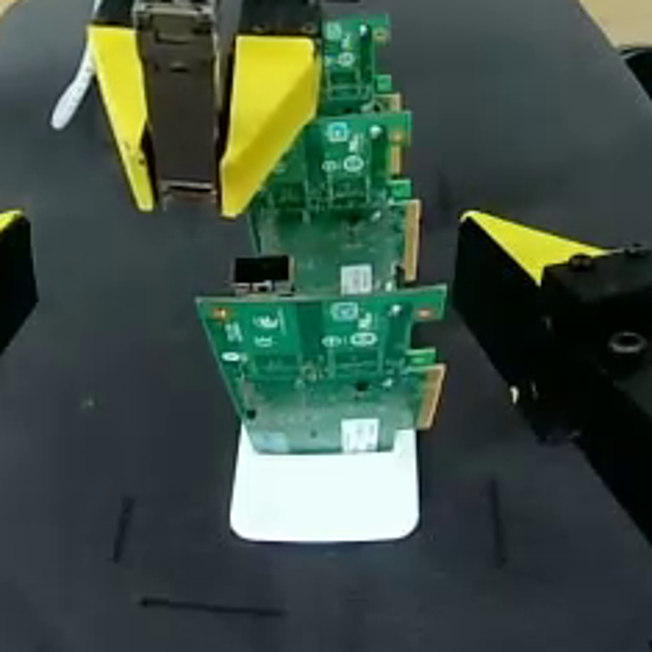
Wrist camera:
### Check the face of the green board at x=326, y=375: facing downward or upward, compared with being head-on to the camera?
downward

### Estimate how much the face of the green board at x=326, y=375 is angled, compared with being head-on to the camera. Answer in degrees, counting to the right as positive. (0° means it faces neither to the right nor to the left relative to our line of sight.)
0

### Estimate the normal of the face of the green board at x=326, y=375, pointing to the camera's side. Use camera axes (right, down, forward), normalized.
[0.00, 0.84, -0.55]

